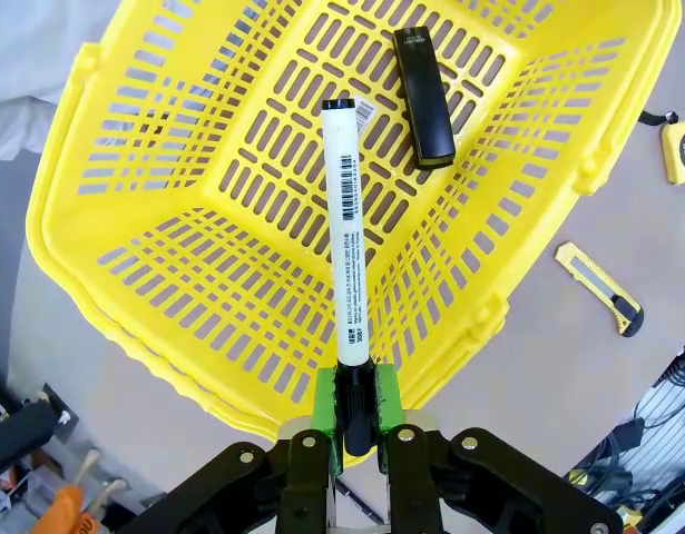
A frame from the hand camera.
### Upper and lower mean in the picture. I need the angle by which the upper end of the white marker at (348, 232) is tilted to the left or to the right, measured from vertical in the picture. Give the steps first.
Ends: upper (340, 99); lower (353, 365)
Result: left by 3 deg

